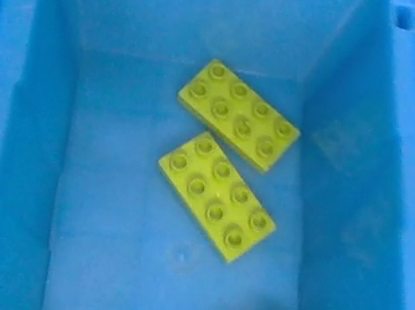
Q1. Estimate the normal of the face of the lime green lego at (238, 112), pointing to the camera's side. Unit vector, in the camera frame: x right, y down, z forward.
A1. x=0.13, y=-0.26, z=-0.96

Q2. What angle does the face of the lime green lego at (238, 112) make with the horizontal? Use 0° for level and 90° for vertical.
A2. 4°

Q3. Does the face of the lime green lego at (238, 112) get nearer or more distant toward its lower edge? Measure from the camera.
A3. nearer

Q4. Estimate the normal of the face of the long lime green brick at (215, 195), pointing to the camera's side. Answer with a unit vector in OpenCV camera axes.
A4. x=0.09, y=-0.34, z=-0.94

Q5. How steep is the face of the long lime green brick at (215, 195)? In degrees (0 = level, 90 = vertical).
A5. 4°

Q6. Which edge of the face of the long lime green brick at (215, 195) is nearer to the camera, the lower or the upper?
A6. the lower edge

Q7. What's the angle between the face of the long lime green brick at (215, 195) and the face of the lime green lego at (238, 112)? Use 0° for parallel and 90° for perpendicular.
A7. 5°

